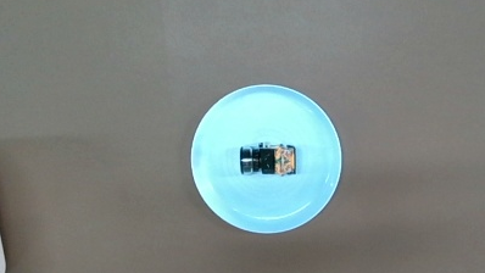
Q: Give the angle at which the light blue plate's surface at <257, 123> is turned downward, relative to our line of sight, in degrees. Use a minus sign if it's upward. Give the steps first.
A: Normal (right, down, forward): (-0.11, 0.10, -0.99)
Result: 4
